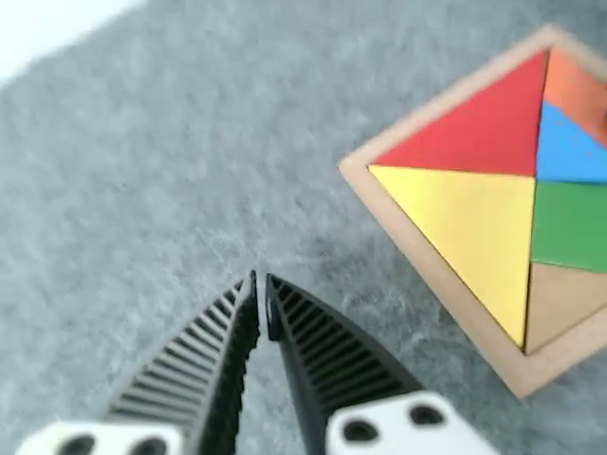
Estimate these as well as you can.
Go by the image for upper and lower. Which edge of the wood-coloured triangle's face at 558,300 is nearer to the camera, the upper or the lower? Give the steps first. Normal (right, down, forward): (-0.28, -0.42, -0.87)
Result: the lower edge
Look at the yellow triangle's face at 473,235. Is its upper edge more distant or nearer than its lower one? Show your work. Normal (right, down, forward): (-0.31, -0.42, -0.85)
Result: more distant
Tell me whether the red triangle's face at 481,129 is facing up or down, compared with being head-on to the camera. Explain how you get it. Normal (right, down, forward): (-0.30, -0.42, -0.86)
Result: up
